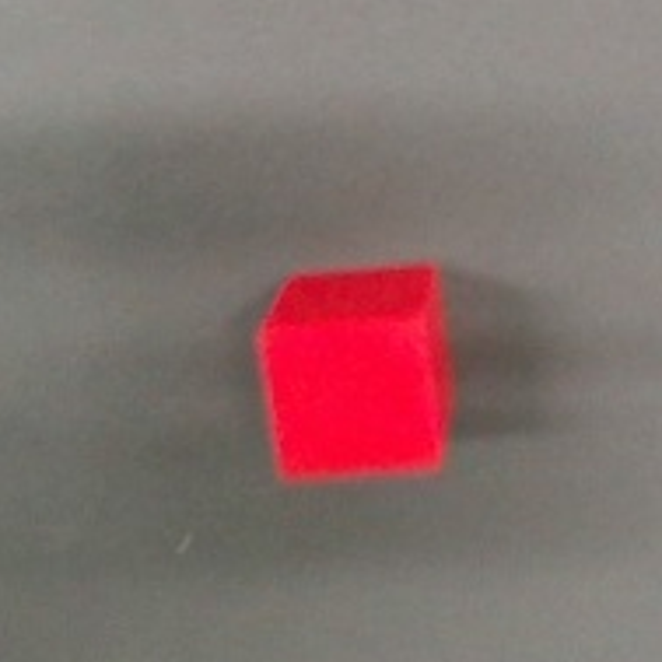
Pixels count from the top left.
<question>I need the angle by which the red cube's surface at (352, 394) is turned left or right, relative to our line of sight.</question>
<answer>left by 7°</answer>
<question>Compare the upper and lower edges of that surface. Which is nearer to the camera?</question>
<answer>upper</answer>
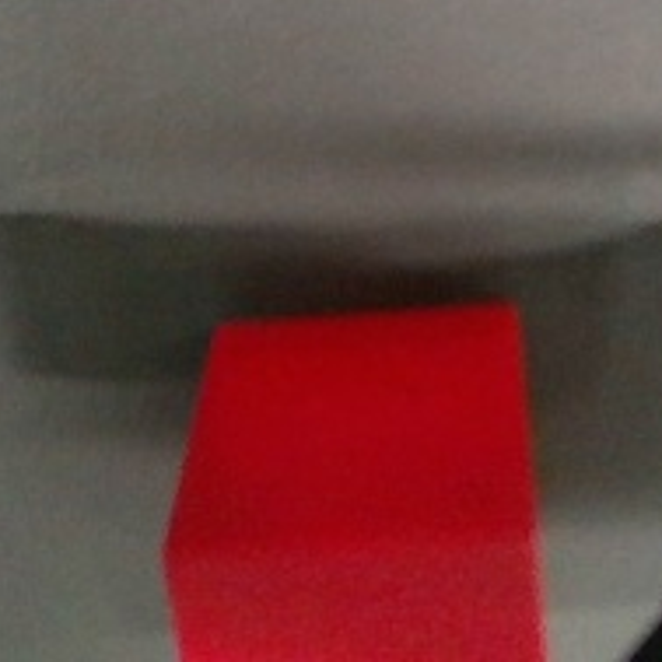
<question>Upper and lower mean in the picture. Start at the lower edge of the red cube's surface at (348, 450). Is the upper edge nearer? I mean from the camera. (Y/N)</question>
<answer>N</answer>
